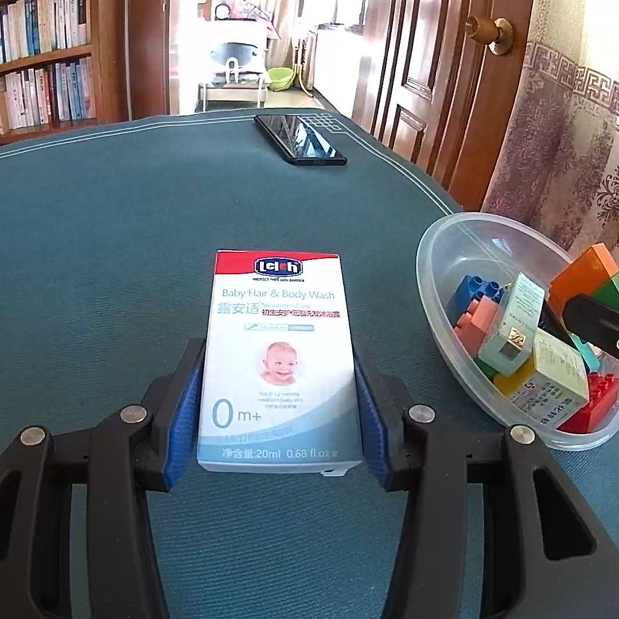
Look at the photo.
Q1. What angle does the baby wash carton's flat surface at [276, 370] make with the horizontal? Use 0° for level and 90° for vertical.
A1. 10°

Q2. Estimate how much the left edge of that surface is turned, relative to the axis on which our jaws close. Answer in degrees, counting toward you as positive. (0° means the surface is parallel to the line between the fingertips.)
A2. 3

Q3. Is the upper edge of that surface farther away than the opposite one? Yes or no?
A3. yes

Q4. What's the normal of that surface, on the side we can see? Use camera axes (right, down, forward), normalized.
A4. x=0.15, y=-0.50, z=-0.85

